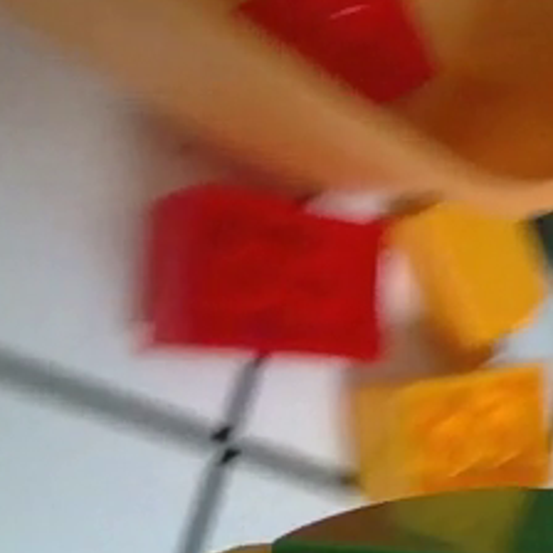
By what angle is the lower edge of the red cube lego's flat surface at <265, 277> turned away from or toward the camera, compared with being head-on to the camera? toward by 1°
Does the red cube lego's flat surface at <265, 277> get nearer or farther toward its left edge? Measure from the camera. nearer
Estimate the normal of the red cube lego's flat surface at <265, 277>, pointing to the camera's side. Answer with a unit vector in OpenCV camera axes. [0.50, -0.02, -0.87]
